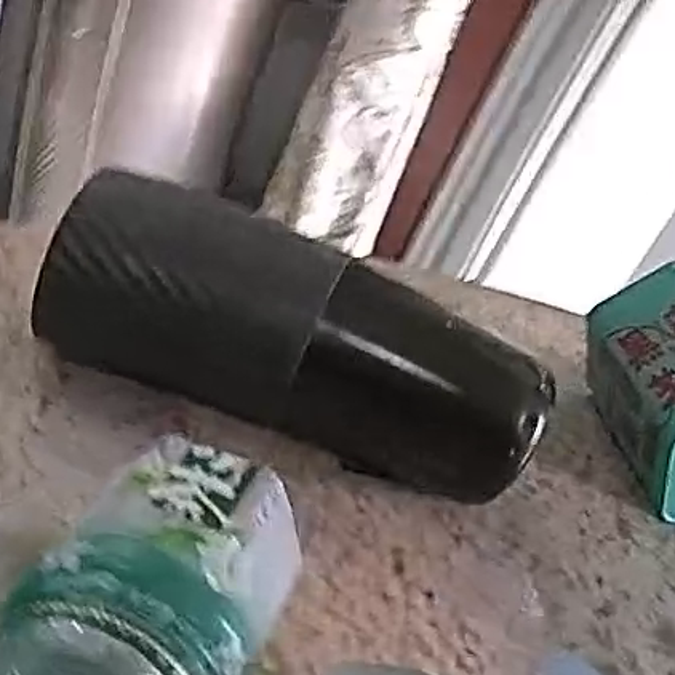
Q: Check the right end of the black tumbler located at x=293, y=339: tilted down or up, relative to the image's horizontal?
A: down
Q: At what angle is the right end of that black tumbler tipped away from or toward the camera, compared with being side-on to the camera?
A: 1° away from the camera
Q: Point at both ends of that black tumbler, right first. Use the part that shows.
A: x=525, y=460 and x=48, y=247
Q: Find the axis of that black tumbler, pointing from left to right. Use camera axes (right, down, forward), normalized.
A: [0.89, 0.45, 0.05]
